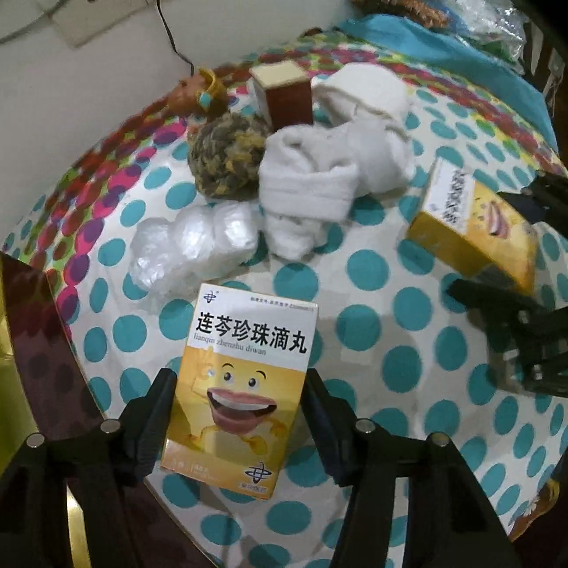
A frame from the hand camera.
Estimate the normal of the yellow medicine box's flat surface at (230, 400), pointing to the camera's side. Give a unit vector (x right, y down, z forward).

[-0.01, -0.30, -0.95]

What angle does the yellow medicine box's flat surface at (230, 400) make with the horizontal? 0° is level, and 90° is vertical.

4°.

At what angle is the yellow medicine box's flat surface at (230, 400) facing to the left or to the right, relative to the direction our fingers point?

To the left by 13°.

